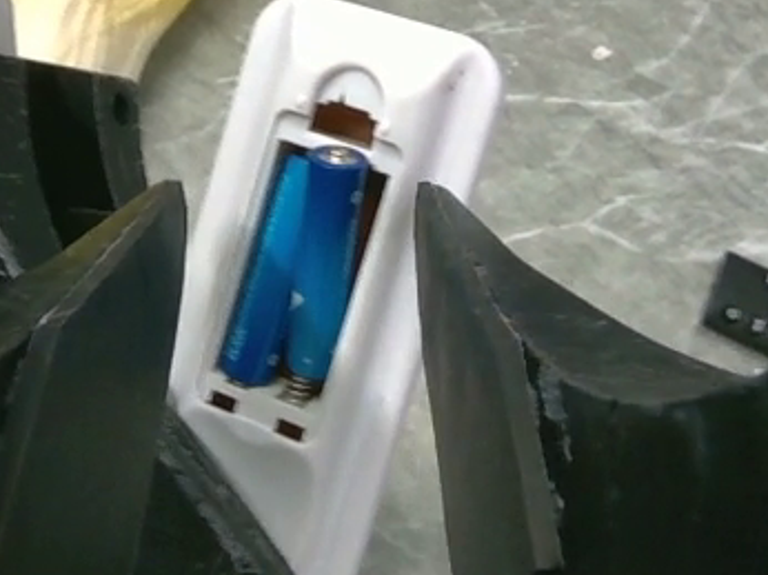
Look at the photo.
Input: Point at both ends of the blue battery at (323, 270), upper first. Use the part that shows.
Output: (343, 146) and (301, 400)
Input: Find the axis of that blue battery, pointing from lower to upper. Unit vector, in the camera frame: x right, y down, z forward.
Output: (0.17, -0.95, -0.27)
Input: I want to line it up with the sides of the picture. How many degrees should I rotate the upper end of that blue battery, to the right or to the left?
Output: turn it 9° left
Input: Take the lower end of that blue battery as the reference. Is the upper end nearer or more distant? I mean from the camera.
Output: nearer
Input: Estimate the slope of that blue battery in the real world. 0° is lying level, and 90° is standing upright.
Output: 33°
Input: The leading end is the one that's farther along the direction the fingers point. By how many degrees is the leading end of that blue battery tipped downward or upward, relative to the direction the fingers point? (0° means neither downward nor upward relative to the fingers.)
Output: 44° up
